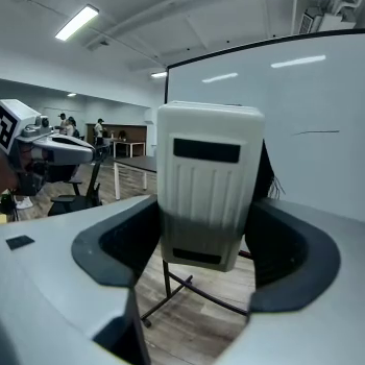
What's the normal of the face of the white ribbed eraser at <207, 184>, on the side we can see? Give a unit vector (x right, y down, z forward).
(-0.21, 0.47, -0.86)
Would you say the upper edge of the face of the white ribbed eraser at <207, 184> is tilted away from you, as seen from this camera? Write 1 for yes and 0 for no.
0
